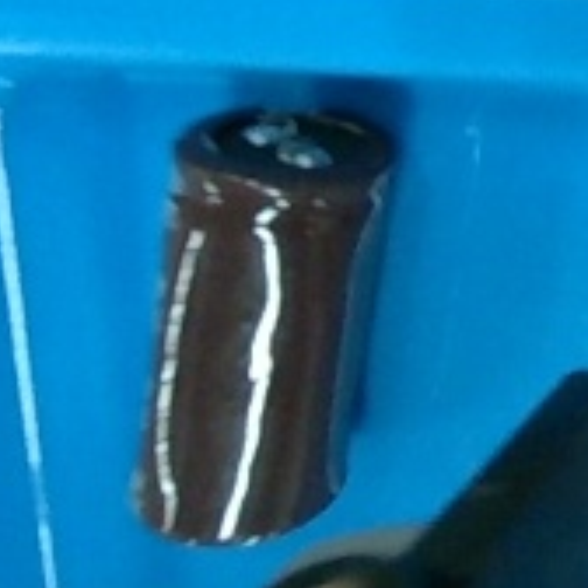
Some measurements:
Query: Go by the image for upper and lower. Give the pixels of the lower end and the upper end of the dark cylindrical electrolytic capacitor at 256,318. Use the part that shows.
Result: 222,543 and 287,111
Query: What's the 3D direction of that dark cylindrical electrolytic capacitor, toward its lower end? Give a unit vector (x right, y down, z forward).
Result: (-0.07, 0.93, 0.37)
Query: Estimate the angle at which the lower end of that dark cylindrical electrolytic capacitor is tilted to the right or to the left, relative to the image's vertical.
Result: left by 9 degrees
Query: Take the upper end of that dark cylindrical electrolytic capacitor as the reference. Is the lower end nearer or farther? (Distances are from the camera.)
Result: farther
